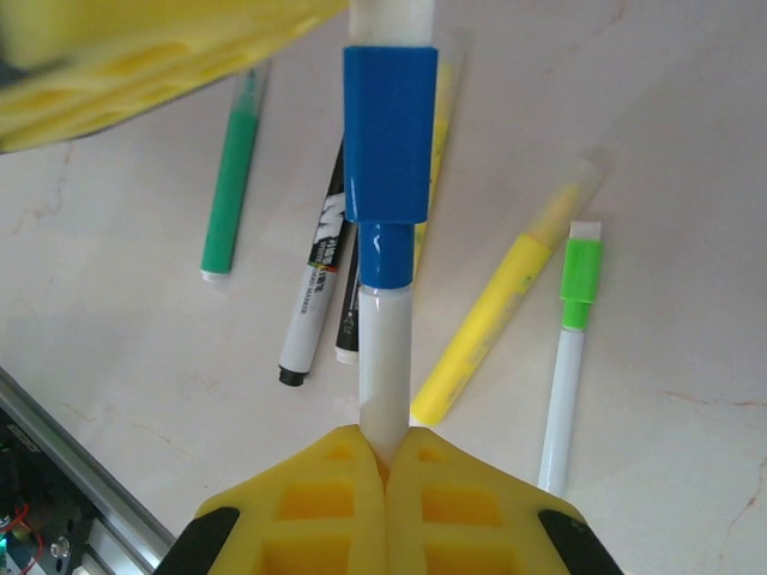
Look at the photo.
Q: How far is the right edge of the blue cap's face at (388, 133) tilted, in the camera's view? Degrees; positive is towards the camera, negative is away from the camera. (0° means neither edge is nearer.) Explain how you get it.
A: Normal (right, down, forward): [0.01, 0.36, -0.93]
Result: -1
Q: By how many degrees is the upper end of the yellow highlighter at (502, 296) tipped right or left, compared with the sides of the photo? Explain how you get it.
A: Ends: upper (591, 162); lower (418, 420)
Result: 34° right
